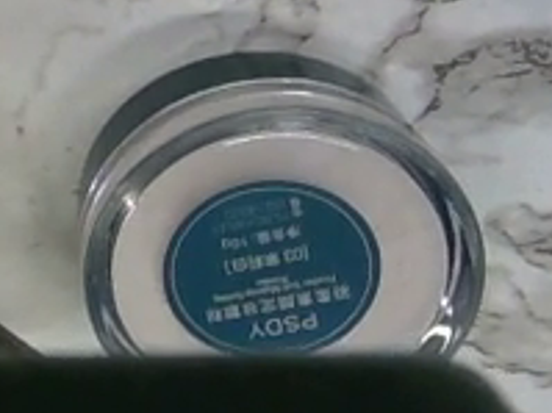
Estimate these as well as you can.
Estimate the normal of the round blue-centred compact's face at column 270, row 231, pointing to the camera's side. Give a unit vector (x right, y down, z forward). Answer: x=0.18, y=0.46, z=-0.87
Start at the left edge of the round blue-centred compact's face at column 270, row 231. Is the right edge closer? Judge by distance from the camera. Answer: no
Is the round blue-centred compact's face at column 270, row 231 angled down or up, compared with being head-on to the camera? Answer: down
